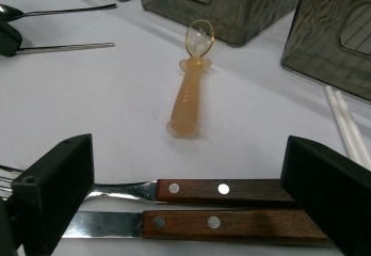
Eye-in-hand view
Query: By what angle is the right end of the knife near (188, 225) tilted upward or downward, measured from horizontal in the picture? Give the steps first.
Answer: Ends: right (325, 227); left (65, 223)
Result: 1° downward
